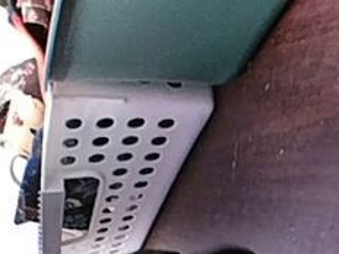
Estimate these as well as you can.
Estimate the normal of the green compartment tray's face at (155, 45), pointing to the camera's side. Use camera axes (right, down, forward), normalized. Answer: x=0.14, y=0.82, z=-0.55
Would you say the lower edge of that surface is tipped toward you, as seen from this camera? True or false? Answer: false
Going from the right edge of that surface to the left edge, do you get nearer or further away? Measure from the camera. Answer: nearer
